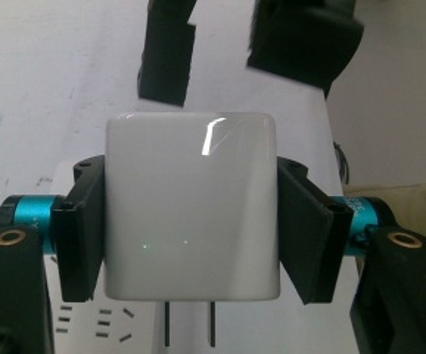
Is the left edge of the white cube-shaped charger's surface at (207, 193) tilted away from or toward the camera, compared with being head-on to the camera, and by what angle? 8 deg toward the camera
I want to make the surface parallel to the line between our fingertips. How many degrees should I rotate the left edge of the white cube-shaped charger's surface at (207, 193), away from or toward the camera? turn it 1 deg toward the camera
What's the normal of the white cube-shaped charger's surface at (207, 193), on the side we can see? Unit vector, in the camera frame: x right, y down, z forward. [0.16, -0.06, -0.99]
